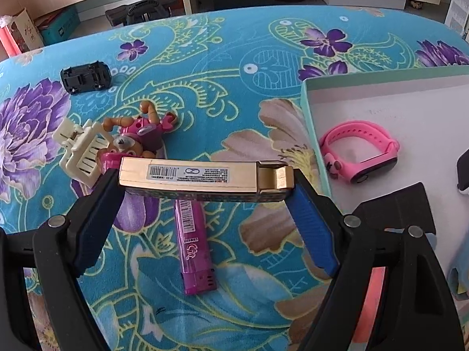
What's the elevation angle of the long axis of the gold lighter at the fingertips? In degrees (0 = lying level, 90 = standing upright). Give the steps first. Ends: right (294, 183); left (119, 173)
Axis, left to right (right, down, forward): [1.00, 0.04, 0.06]
Up: [-0.05, -0.42, -0.90]
Result: 7 deg
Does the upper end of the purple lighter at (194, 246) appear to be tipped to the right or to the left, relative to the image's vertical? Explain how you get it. Ends: upper (187, 198); lower (201, 293)
Result: to the left
